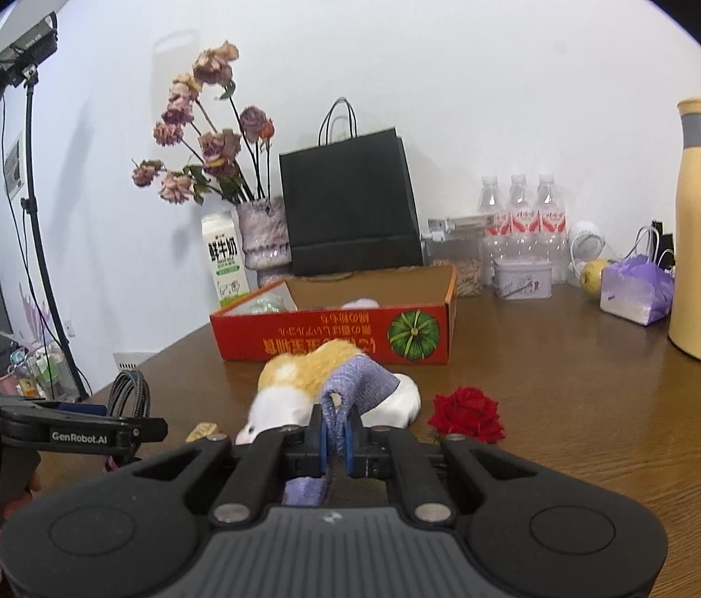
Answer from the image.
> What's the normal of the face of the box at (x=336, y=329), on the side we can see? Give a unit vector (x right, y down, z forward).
[-0.31, 0.32, -0.89]
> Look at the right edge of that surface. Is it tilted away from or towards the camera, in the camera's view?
towards
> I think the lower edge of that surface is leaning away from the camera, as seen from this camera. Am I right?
yes
